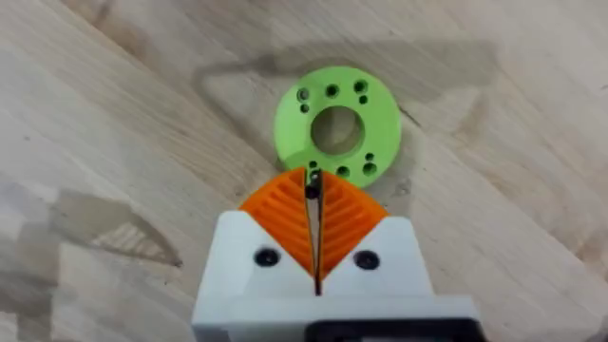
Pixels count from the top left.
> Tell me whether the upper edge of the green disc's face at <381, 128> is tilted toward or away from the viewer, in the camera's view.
toward
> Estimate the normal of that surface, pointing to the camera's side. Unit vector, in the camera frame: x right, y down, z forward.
x=-0.03, y=0.28, z=-0.96
